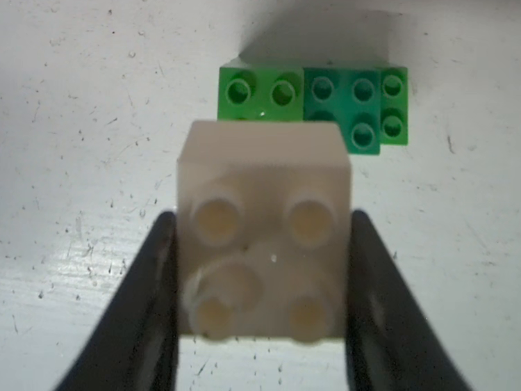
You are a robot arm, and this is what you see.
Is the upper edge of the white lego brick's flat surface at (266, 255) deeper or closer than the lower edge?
Closer.
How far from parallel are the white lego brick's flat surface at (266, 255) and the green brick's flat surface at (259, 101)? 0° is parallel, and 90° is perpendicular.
7 deg.
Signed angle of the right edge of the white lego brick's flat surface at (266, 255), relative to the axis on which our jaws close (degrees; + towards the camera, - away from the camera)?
-2
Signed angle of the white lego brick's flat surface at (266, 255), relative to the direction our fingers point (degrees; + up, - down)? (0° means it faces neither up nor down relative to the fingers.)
31
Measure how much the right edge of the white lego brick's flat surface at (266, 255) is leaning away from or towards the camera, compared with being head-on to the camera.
Away by 2 deg.
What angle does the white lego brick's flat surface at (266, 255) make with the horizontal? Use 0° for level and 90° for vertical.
5 deg.
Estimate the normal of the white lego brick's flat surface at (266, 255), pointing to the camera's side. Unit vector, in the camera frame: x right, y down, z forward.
x=0.03, y=0.34, z=-0.94
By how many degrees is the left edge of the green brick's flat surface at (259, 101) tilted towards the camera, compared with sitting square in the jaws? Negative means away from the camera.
-2
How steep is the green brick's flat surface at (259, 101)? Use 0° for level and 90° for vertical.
2 deg.
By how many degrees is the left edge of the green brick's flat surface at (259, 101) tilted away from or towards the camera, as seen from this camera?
Away by 3 deg.
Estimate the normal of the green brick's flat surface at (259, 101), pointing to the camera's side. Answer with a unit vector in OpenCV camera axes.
x=-0.05, y=0.26, z=-0.97
